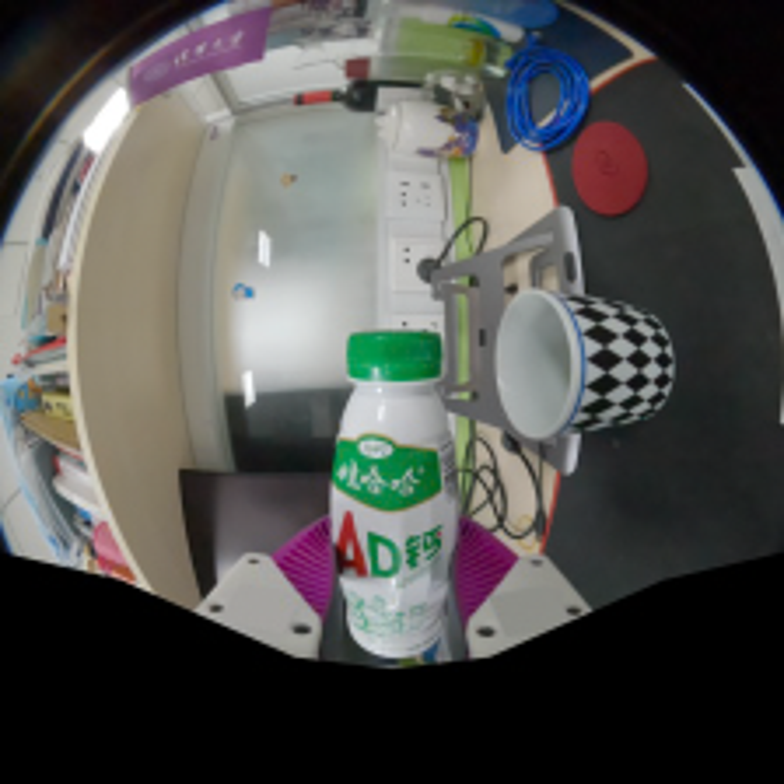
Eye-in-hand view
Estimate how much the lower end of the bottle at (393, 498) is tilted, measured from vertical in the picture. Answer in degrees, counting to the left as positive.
-1
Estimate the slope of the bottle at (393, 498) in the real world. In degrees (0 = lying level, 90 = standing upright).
3°
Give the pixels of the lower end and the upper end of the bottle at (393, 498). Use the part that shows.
(395, 656) and (392, 333)
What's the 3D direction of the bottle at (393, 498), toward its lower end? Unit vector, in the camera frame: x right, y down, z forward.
x=0.01, y=1.00, z=0.01
